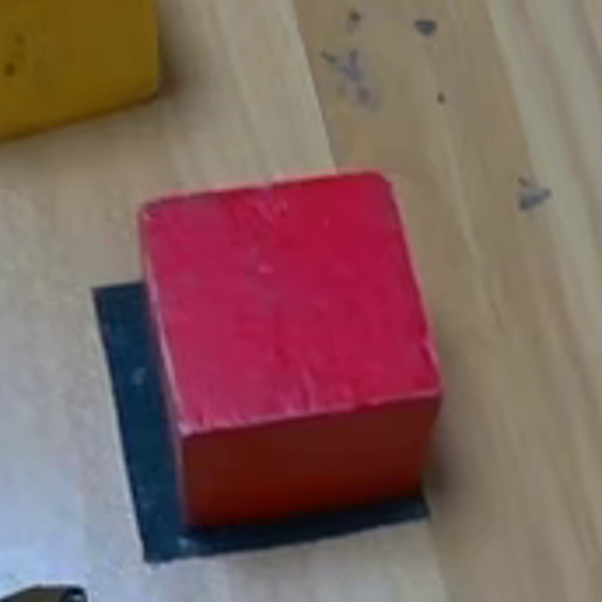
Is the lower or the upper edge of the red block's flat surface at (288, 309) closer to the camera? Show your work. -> Normal (right, down, forward): x=0.05, y=-0.45, z=-0.89
Result: Lower
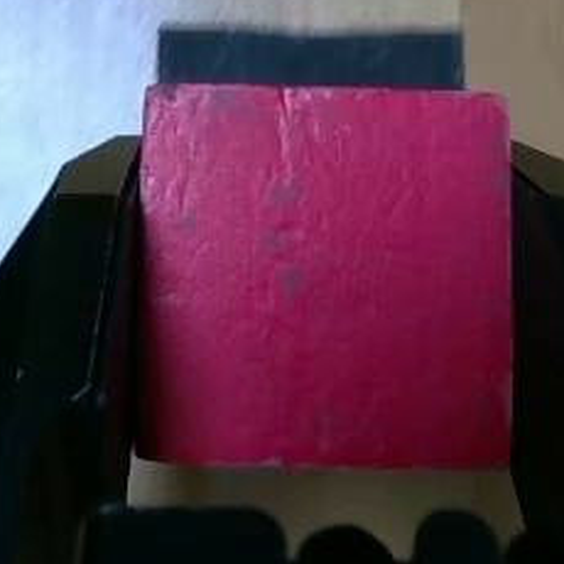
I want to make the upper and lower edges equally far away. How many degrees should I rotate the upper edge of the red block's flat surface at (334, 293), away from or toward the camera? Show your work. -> Normal (right, down, forward): x=0.08, y=0.04, z=-1.00
Result: Turn it 3° away from the camera
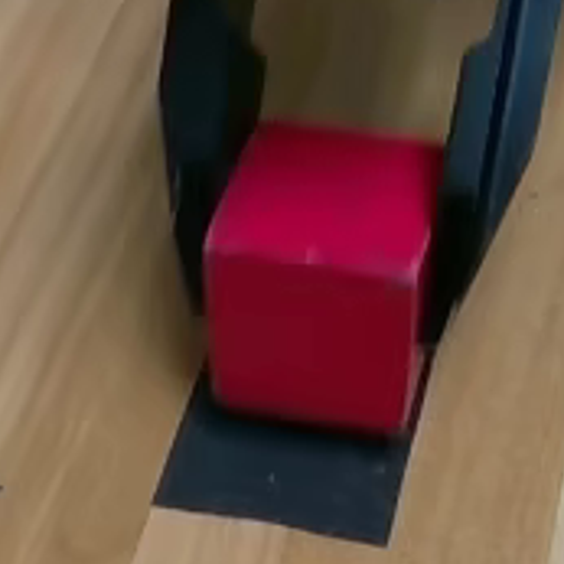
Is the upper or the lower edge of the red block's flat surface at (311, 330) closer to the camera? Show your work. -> Normal (right, down, forward): x=-0.23, y=0.59, z=-0.77
Result: Upper
